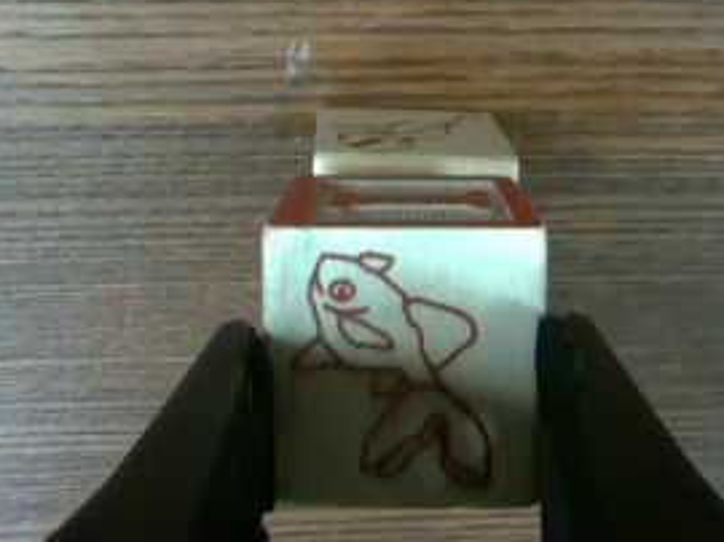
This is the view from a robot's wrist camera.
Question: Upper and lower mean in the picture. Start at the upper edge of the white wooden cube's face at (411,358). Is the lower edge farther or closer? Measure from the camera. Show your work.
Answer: Normal (right, down, forward): [-0.03, 0.21, -0.98]
Result: farther

